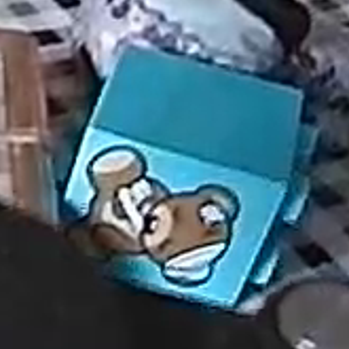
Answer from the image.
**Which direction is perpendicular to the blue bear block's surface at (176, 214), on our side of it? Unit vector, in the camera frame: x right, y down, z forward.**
[-0.13, 0.54, -0.83]

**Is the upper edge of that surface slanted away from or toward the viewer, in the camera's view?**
Toward.

